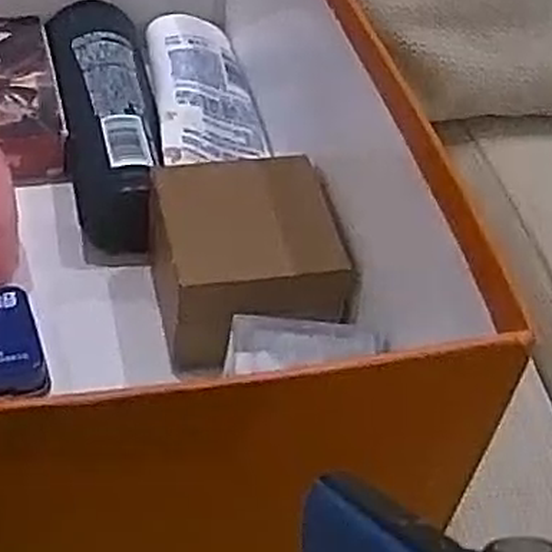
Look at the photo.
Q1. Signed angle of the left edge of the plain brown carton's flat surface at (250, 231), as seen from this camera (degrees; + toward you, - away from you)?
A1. 6

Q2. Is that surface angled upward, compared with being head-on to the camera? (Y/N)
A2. Y

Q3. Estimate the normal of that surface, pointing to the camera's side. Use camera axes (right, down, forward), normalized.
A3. [0.10, -0.68, -0.73]

